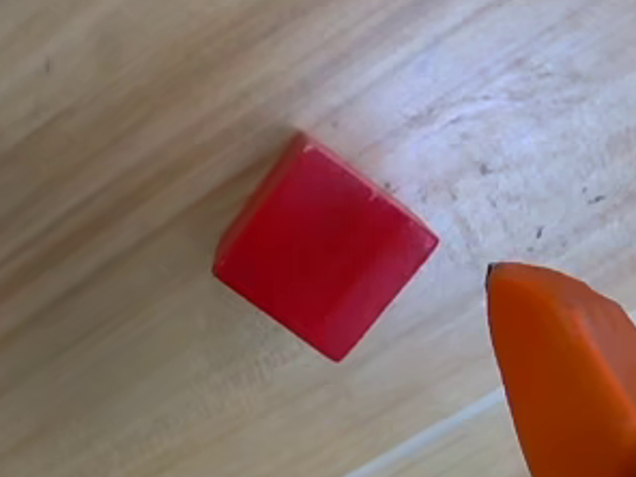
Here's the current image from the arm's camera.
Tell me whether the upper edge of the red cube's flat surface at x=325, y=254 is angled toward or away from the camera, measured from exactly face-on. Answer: Toward.
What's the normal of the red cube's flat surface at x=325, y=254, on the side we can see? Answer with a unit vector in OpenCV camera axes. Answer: (0.08, 0.21, -0.98)
